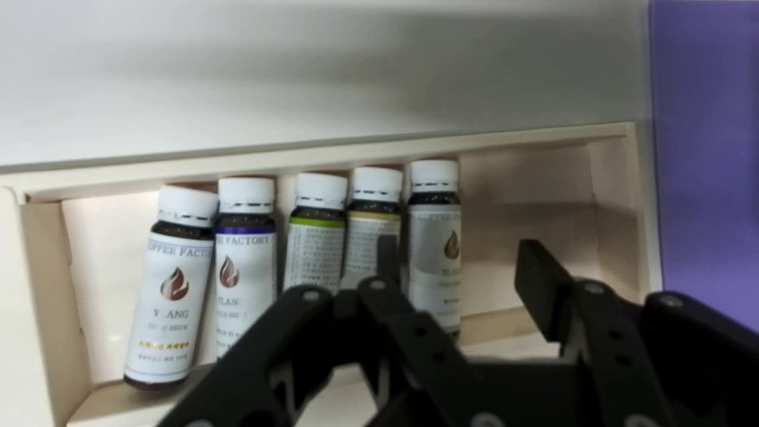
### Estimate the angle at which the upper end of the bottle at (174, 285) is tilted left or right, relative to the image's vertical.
Right by 13°

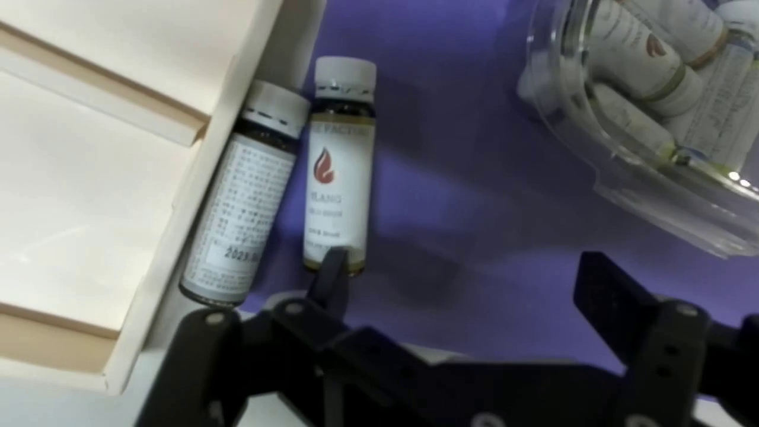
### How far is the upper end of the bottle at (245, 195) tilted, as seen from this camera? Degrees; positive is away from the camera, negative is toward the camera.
-9

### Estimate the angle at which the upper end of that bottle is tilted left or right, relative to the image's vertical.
Right by 18°

